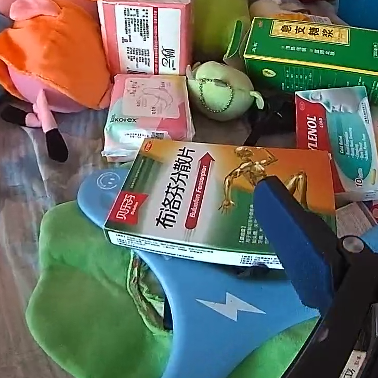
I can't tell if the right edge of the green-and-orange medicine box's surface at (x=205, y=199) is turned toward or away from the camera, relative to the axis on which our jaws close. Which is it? Toward the camera.
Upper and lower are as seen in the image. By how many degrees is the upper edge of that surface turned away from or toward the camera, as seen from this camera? 35 degrees away from the camera.
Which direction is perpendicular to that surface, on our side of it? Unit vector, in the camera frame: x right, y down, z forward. x=-0.02, y=-0.60, z=-0.80
